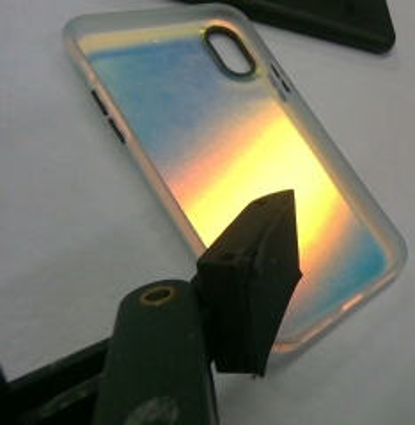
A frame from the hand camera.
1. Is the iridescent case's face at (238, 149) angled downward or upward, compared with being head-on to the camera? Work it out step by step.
Normal (right, down, forward): [0.09, -0.43, -0.90]
Result: Upward.
